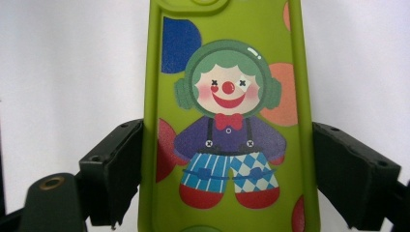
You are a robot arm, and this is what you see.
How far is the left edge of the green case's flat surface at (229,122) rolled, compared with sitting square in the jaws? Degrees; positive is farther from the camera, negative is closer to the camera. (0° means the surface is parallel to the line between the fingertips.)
2
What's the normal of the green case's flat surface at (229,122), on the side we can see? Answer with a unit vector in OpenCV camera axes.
[-0.02, -0.17, -0.99]
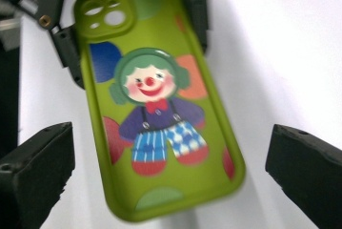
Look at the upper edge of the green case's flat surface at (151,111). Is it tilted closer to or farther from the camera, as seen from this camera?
Farther from the camera
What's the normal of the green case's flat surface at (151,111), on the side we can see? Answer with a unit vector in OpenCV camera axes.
[0.10, -0.30, -0.95]
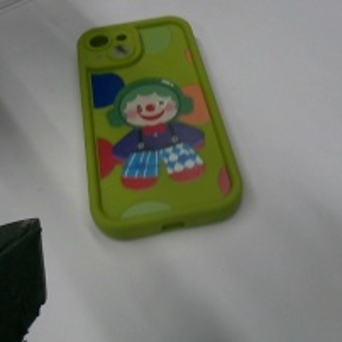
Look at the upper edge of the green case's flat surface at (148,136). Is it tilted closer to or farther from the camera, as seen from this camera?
Farther from the camera
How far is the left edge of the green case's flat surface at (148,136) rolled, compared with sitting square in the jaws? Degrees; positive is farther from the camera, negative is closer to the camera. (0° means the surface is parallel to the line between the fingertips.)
4
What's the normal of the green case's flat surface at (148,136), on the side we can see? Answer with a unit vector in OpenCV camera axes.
[-0.09, -0.56, -0.82]
